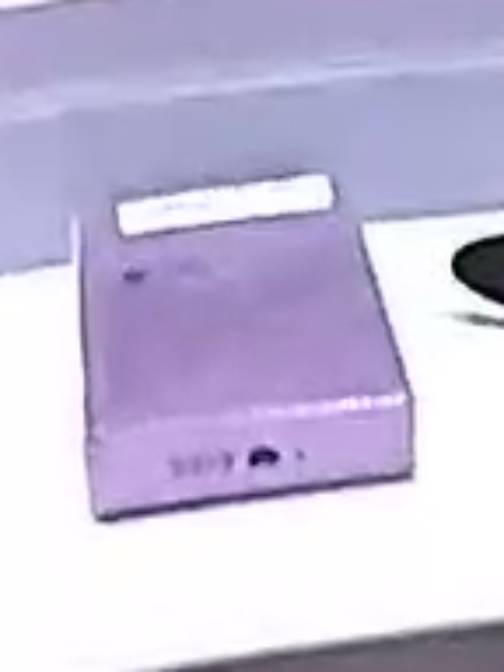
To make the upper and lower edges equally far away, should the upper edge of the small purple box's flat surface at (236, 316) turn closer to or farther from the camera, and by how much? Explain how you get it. Normal (right, down, forward): x=-0.03, y=-0.89, z=-0.45
Result: Turn it closer to the camera by 64 degrees
